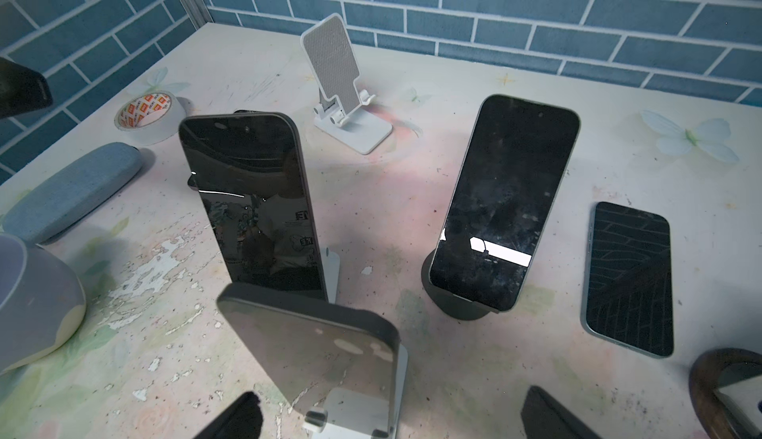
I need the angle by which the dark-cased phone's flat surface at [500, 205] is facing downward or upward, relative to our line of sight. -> 5° up.
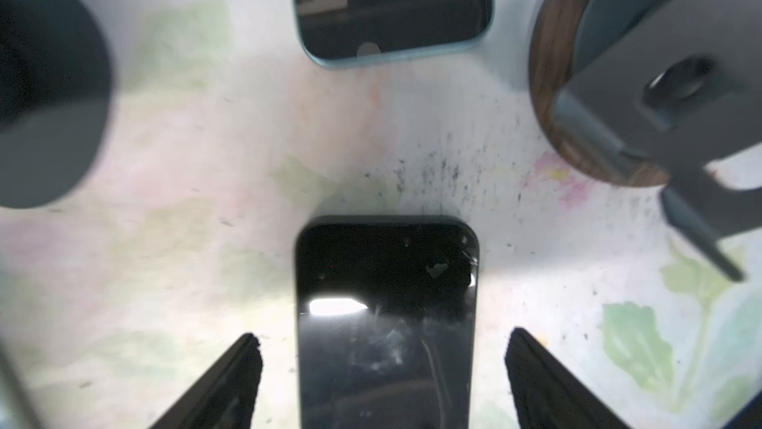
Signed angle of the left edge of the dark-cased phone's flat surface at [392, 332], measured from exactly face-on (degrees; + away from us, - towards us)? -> -6
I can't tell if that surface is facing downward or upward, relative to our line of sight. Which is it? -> Down.
